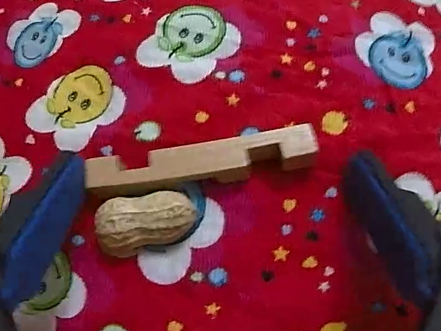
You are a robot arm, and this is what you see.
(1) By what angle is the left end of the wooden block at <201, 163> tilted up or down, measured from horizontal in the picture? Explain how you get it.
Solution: Ends: left <85, 186>; right <316, 134>
Result: down by 13 degrees
